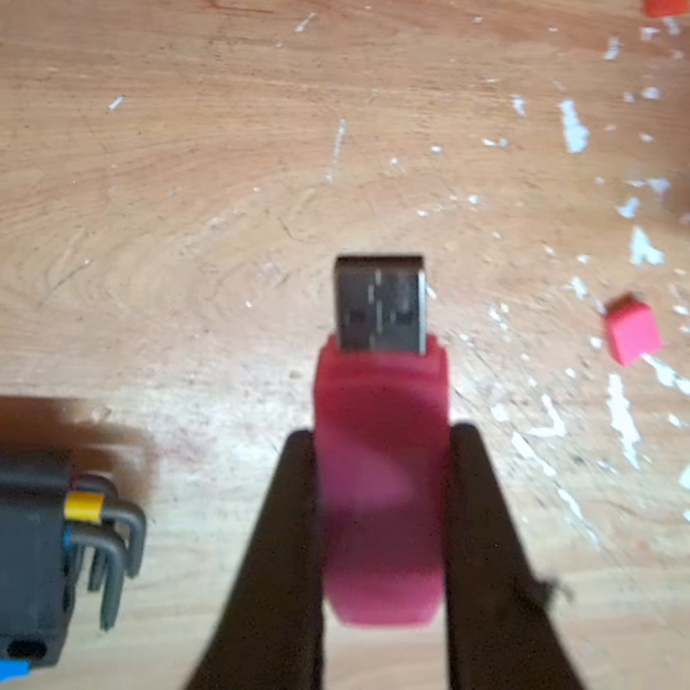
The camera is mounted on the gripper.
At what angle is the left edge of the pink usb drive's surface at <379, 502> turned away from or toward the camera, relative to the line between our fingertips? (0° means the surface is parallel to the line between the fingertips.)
1 degree away
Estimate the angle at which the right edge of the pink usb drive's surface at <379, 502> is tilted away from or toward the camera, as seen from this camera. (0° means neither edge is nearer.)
2 degrees toward
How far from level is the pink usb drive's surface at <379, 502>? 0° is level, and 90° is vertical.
19 degrees
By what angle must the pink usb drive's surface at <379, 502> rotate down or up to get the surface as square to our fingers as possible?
Turn it 15 degrees down
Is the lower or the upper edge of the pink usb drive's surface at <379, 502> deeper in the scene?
Lower
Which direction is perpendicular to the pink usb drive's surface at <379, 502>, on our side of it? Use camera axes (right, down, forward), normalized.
[-0.08, 0.53, -0.85]
